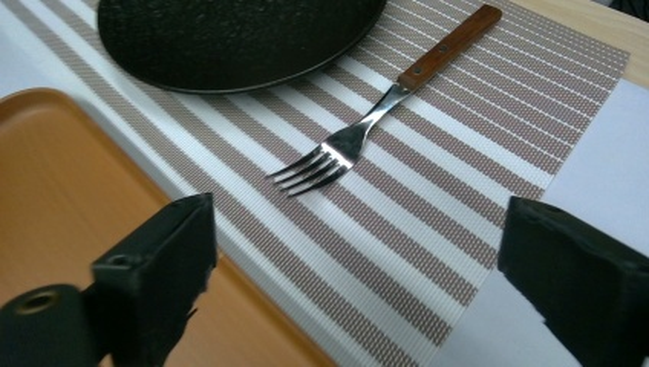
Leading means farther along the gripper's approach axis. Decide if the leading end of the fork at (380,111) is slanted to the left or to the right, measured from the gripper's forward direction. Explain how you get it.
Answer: Ends: right (494,4); left (286,198)
Axis, left to right (right, down, forward): [0.71, -0.68, 0.21]
Fingers: [-0.01, -0.31, 0.95]
Result: Right.
